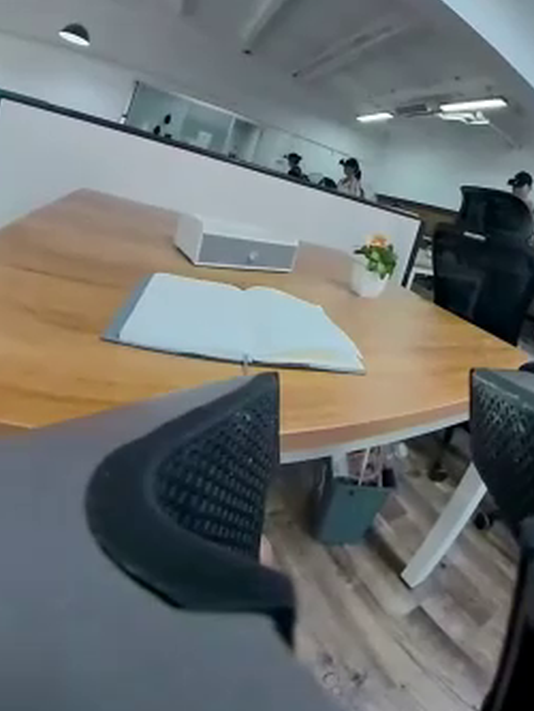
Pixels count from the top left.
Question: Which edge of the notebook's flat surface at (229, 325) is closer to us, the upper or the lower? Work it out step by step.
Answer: Normal (right, down, forward): [0.20, -0.84, -0.50]
Result: lower

